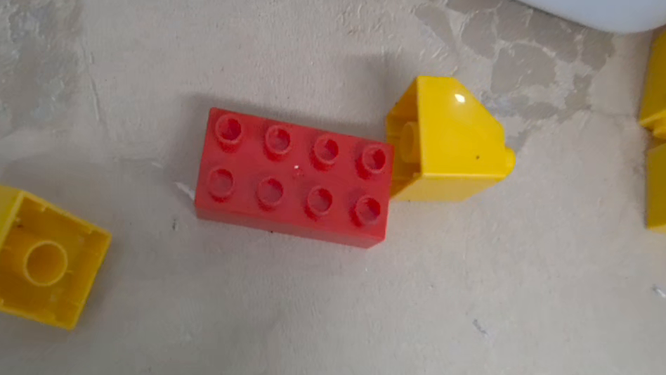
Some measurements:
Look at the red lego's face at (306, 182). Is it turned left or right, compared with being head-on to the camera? right
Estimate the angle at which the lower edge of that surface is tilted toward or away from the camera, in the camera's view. toward the camera by 15 degrees
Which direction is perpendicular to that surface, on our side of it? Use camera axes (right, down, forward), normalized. (0.22, -0.25, -0.94)
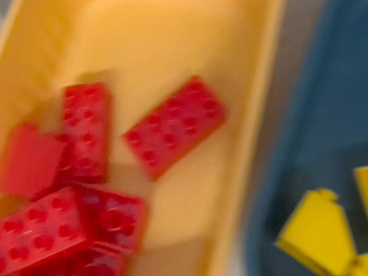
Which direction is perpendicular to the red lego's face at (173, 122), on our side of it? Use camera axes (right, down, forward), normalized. (-0.05, -0.25, -0.97)
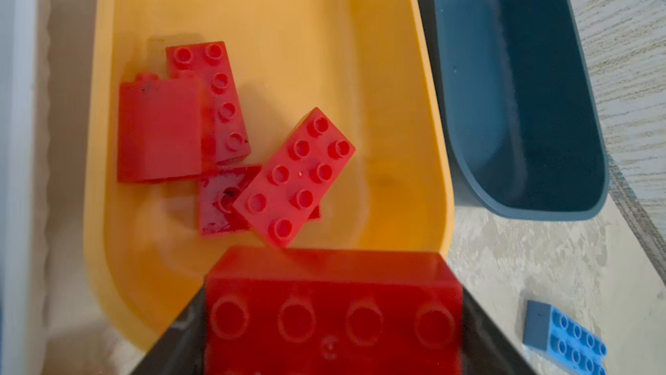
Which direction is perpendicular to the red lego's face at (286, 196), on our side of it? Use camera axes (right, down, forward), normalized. (0.35, -0.08, -0.93)
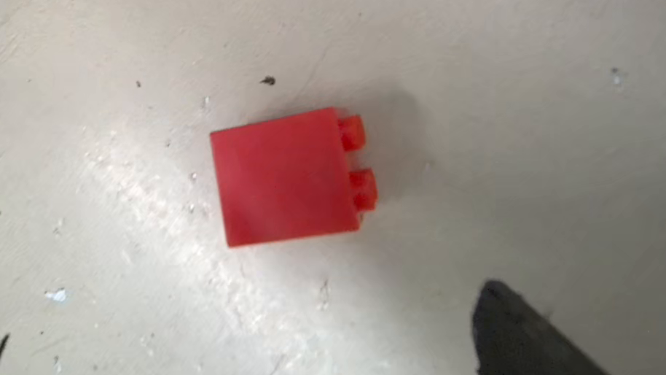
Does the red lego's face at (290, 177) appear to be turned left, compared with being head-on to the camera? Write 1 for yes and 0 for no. 1
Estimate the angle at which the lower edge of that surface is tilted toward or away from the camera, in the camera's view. away from the camera by 7 degrees
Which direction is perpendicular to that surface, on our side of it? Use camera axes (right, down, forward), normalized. (-0.13, 0.13, -0.98)
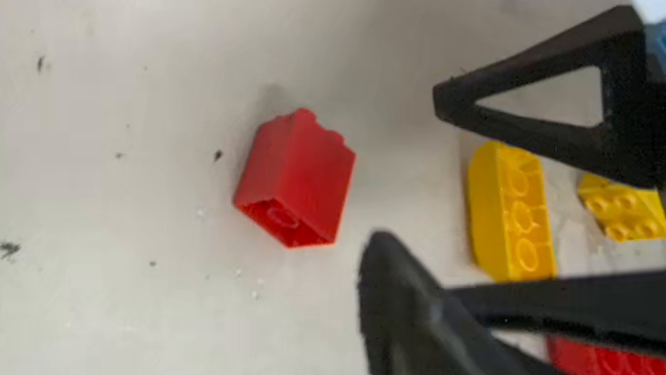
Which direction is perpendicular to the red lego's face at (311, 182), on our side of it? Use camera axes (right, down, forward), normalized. (0.66, -0.13, -0.74)
